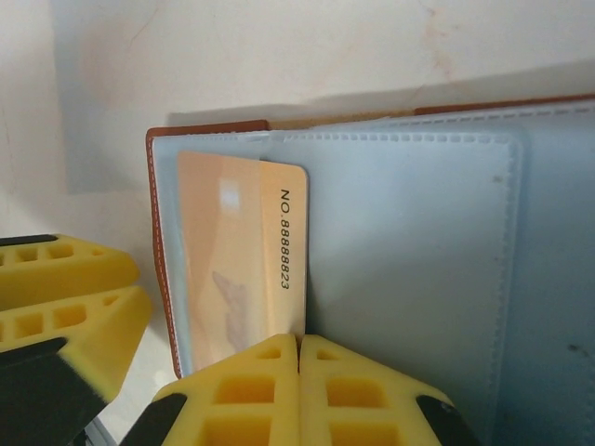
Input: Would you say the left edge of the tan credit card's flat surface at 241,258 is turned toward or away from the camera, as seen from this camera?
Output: away from the camera
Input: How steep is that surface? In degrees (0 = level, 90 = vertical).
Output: 2 degrees
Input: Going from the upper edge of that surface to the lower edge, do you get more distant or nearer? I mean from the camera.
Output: more distant
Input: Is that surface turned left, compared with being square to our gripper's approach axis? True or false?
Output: true
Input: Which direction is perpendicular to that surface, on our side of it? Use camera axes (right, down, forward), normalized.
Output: x=-0.68, y=0.20, z=-0.71
